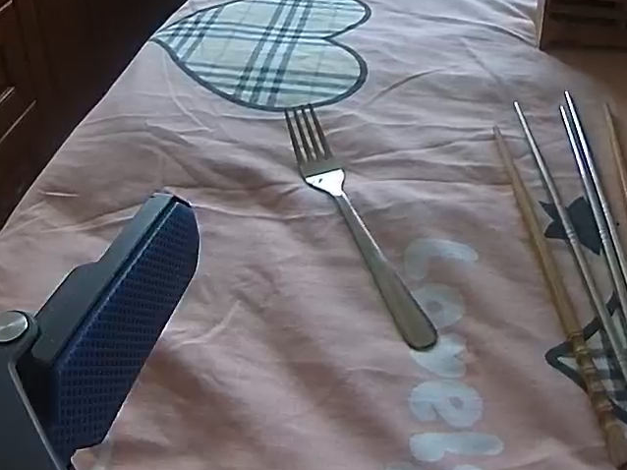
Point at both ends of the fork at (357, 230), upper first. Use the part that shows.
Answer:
(291, 108) and (430, 348)
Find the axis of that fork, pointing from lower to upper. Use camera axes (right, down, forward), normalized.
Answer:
[-0.33, -0.69, 0.64]
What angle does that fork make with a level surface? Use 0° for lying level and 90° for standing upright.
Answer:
1 deg
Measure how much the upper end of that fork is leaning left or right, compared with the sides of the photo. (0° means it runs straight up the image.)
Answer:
30 deg left
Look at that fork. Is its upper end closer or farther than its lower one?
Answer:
farther
